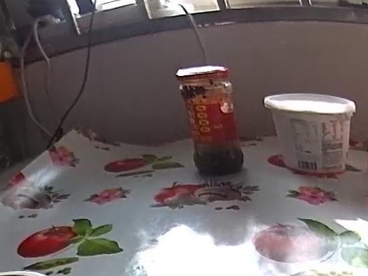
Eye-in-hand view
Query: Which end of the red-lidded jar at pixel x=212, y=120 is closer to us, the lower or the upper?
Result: the upper end
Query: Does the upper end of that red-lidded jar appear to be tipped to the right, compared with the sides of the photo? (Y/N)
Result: N
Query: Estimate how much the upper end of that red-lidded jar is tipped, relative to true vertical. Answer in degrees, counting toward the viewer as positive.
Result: 0
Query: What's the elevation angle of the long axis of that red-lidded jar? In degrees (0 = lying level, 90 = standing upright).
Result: 89 degrees
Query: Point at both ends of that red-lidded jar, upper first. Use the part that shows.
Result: x=201, y=65 and x=221, y=176
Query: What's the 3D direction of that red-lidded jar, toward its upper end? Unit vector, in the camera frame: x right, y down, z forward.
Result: (-0.15, -0.96, -0.23)
